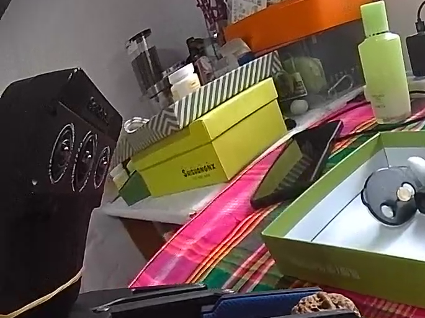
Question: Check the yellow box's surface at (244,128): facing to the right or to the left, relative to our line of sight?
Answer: right

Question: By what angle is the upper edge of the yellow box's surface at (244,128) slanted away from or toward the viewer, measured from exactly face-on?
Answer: 8 degrees away

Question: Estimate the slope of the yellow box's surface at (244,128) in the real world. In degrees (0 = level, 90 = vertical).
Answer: 87 degrees

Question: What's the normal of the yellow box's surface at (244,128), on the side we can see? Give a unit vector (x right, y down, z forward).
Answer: (0.56, -0.07, -0.82)

